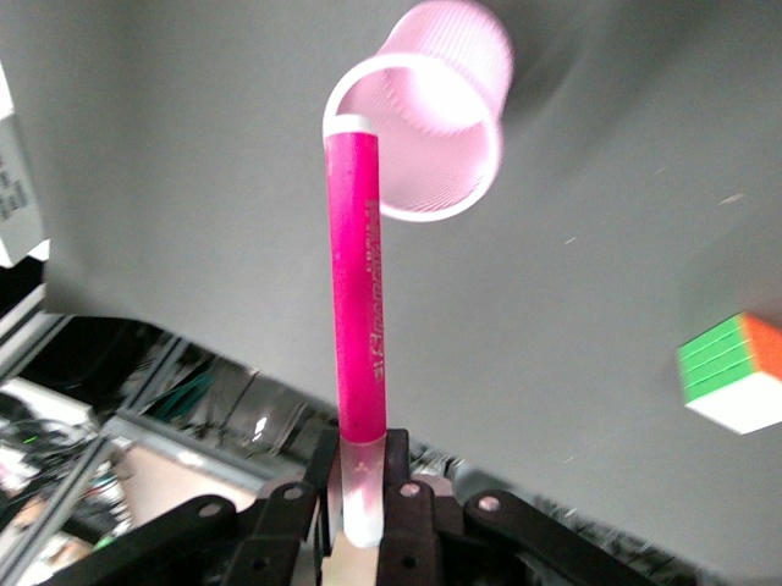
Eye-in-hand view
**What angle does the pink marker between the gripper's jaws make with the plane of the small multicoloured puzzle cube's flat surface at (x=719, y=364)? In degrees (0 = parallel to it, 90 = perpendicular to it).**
28°

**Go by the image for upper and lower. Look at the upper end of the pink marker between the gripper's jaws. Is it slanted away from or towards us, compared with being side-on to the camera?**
towards

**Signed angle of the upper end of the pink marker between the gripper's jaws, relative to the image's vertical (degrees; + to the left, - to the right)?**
3

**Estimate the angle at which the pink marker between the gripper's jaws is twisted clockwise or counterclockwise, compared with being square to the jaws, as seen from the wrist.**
1° CCW

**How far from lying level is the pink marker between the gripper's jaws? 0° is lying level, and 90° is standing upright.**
36°

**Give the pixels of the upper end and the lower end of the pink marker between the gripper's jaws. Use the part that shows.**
(x=348, y=115) and (x=368, y=546)

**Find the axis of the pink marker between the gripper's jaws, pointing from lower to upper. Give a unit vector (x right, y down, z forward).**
x=-0.03, y=-0.99, z=-0.16

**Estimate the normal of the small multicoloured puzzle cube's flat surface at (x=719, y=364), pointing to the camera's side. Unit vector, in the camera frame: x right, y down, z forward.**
x=-0.90, y=-0.42, z=-0.12

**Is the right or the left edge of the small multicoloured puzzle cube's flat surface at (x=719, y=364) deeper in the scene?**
left

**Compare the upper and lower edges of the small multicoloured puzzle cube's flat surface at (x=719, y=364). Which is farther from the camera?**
upper

